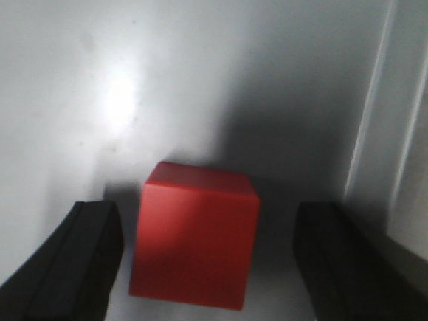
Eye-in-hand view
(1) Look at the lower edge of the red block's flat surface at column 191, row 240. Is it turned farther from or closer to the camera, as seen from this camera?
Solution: Farther
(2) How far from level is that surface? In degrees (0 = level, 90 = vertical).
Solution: 5 deg
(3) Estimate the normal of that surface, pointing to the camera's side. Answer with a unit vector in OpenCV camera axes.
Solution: [0.03, 0.09, -1.00]
